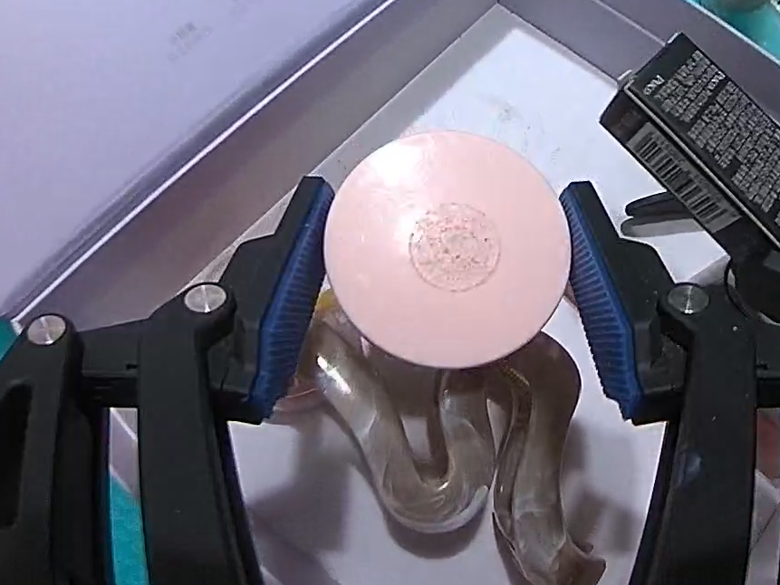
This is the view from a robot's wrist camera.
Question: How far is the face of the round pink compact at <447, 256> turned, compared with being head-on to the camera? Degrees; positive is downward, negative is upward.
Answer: -12

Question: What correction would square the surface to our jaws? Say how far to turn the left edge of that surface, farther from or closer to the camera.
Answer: Turn it 3° farther from the camera

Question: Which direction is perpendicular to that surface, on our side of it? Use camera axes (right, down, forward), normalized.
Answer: (-0.02, -0.14, -0.99)

